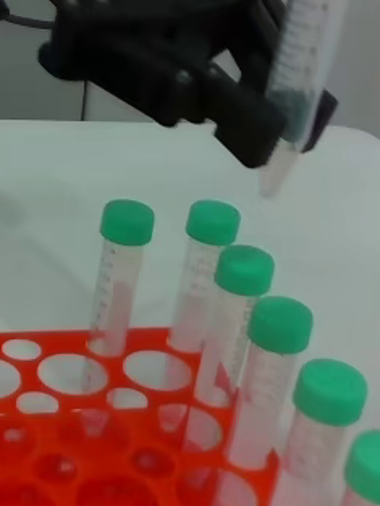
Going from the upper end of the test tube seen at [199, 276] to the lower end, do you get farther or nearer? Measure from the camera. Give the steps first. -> Ends: lower [184, 352]; upper [213, 200]
Axis, upper to lower (right, down, forward): (-0.16, 0.86, 0.48)
Result: Farther
